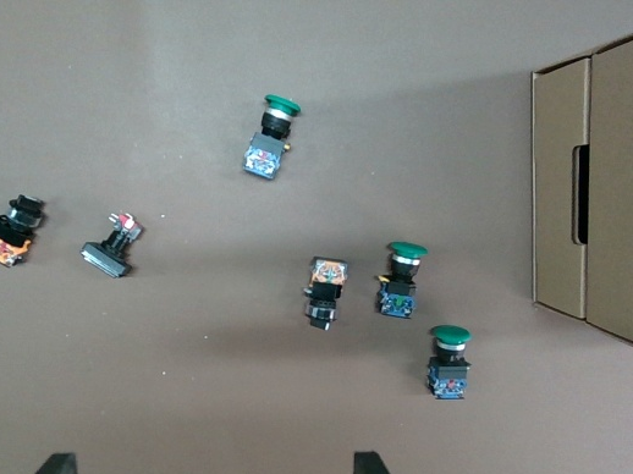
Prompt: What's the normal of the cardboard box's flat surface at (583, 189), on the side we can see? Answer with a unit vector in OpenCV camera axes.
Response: x=-0.99, y=0.12, z=-0.09

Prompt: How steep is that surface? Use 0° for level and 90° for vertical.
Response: 90 deg

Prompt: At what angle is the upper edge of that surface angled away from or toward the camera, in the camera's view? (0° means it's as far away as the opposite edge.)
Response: toward the camera by 8 deg

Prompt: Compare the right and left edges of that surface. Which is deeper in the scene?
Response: the left edge

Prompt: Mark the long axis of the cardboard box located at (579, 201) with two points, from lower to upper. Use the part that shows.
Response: (584, 339) and (574, 52)

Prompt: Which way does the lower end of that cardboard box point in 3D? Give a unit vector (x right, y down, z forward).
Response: x=0.12, y=0.99, z=0.03

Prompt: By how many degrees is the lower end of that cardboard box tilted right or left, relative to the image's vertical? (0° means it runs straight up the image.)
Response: right by 2 deg

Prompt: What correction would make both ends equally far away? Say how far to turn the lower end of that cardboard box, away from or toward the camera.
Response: turn it toward the camera by 1 deg

